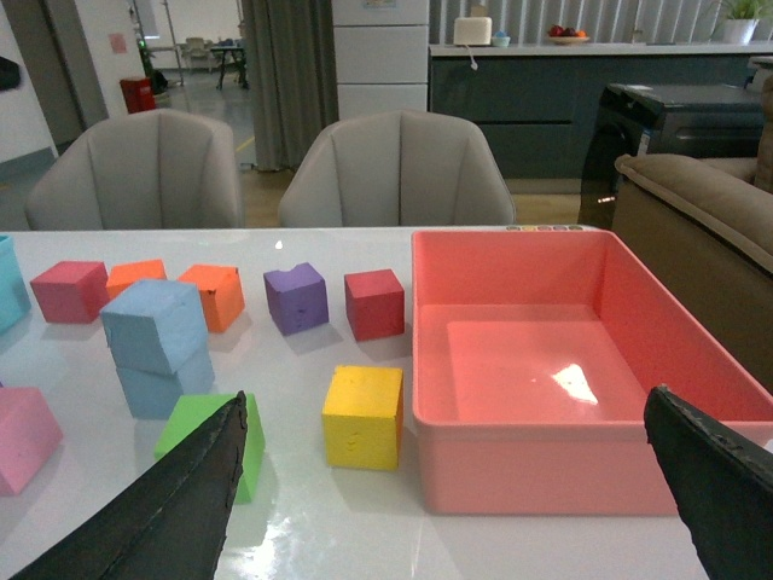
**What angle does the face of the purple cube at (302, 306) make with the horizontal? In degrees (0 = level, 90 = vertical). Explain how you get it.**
Normal (right, down, forward): [0.48, 0.44, -0.76]
Up: [-0.03, -0.87, -0.49]
Result: 89 deg

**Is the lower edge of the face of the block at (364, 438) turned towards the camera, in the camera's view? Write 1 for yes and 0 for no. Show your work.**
Normal (right, down, forward): [-0.11, 0.51, -0.85]
Result: 0

